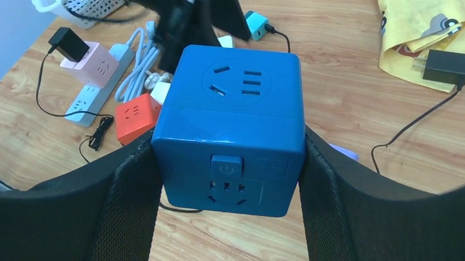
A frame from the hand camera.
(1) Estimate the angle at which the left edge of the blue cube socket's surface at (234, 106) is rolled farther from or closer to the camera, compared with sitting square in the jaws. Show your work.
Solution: Normal (right, down, forward): [0.02, -0.55, -0.83]
Line between the fingertips: [1.00, 0.00, -0.04]
Result: closer by 3°
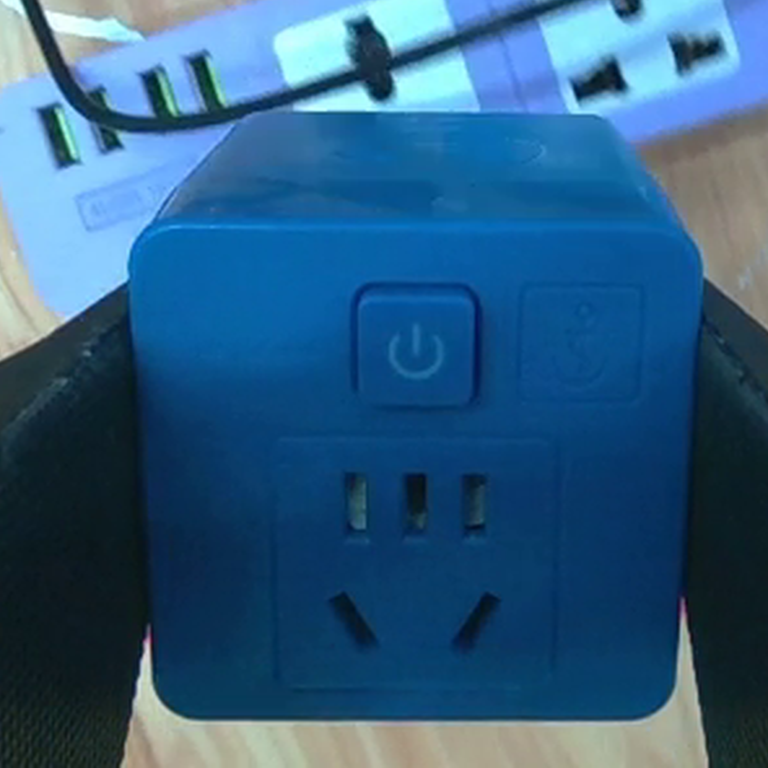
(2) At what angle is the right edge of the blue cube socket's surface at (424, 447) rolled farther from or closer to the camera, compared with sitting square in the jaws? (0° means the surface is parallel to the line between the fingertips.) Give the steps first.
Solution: Normal (right, down, forward): [-0.08, 0.38, -0.92]
Line between the fingertips: [1.00, 0.01, -0.08]
Result: 0°
